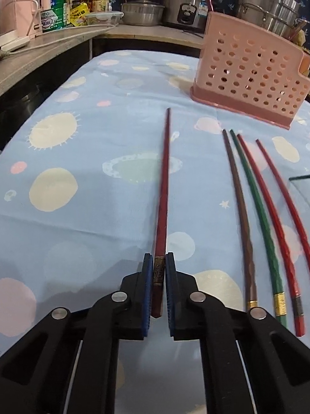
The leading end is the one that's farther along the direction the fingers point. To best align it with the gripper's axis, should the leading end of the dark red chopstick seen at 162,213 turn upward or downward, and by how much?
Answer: turn it down by 41°
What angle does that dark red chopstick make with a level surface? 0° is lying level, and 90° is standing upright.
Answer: 2°
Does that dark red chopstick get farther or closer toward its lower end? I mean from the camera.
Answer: closer
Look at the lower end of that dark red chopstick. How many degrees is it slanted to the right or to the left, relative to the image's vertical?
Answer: left by 3°
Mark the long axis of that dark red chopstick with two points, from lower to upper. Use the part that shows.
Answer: 155,317 and 168,107
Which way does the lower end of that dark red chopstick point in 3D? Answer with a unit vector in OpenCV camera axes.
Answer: (-0.07, 0.83, -0.55)
